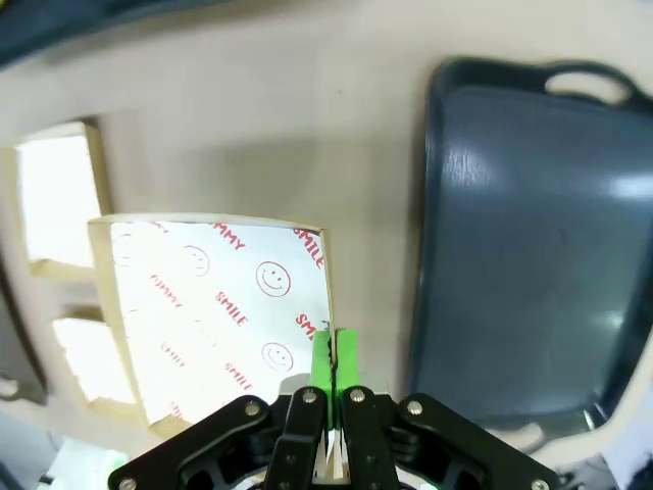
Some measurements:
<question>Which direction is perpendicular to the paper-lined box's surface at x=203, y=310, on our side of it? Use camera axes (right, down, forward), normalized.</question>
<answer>x=-0.15, y=0.28, z=-0.95</answer>
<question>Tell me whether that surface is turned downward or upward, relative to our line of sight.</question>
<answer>downward</answer>
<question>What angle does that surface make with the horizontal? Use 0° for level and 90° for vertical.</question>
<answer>6 deg</answer>
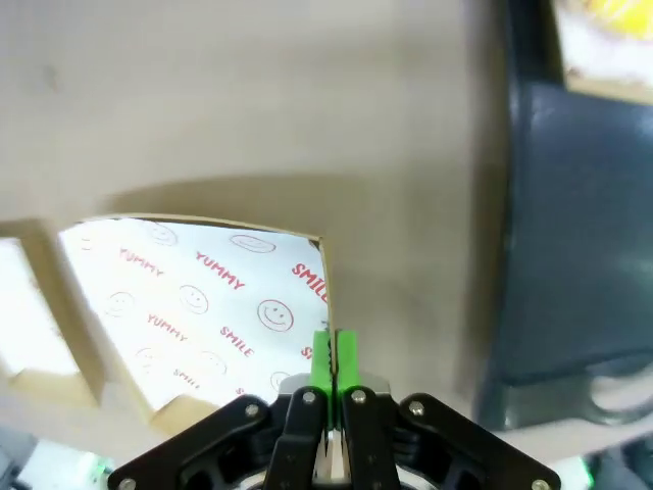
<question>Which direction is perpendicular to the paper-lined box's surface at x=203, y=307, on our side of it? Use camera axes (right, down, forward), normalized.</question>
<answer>x=-0.22, y=0.47, z=-0.85</answer>
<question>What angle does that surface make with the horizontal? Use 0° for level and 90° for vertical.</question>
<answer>9 deg</answer>
